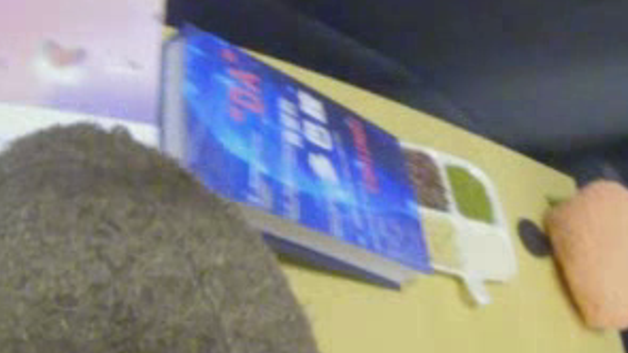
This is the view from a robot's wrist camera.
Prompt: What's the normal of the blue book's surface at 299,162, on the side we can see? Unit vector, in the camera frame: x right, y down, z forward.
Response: [0.71, -0.47, -0.51]

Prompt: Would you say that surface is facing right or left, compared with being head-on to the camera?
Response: Right

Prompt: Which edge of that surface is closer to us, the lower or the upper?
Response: The lower edge

